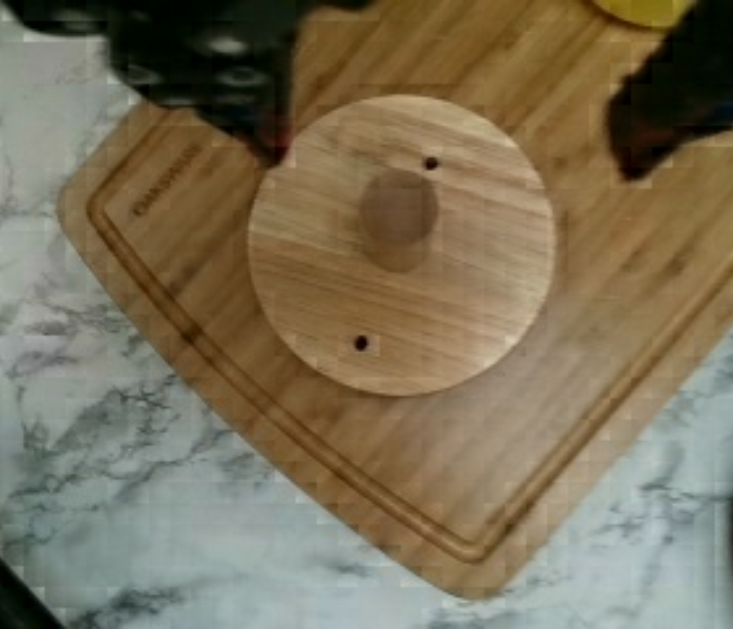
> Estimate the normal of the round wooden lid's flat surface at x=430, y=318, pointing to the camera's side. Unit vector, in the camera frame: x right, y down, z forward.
(-0.04, -0.10, -0.99)
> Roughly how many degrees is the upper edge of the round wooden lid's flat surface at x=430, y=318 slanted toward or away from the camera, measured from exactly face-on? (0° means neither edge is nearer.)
away by 5 degrees
